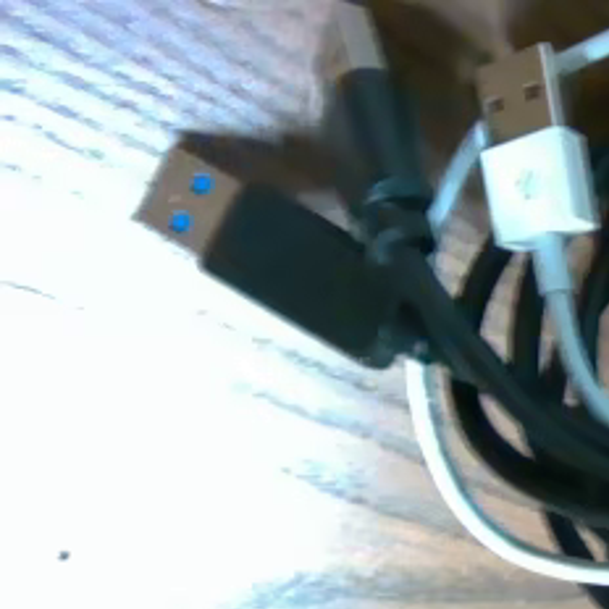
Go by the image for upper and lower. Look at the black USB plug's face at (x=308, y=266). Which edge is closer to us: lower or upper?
The lower edge.
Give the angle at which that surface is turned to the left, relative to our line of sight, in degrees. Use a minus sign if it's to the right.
28
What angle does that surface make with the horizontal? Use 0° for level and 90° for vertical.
40°.
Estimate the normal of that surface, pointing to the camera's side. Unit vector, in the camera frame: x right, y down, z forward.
x=-0.47, y=-0.13, z=-0.88
